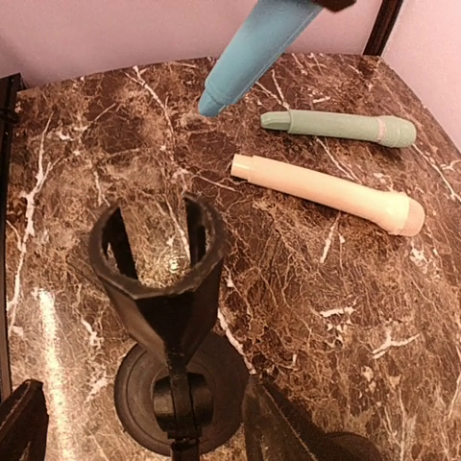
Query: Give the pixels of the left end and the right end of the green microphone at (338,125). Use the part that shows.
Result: (261,121) and (416,134)
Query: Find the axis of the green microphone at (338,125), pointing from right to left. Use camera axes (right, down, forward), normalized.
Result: (-0.99, -0.01, -0.10)
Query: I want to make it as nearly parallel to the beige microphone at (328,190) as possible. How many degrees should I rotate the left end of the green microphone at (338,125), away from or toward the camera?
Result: Turn it 13° away from the camera
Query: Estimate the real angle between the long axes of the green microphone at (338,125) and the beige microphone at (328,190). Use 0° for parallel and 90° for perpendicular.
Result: 18°
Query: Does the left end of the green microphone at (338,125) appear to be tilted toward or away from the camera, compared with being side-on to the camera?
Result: Toward the camera
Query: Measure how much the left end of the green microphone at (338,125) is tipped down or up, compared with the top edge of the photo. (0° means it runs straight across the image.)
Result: 5° up
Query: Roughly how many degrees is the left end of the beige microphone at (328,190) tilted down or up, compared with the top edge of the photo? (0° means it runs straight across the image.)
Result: 17° up
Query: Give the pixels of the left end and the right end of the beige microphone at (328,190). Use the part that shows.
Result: (232,163) and (423,222)
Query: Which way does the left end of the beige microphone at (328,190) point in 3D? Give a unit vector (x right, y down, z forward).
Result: (-0.96, -0.27, 0.05)
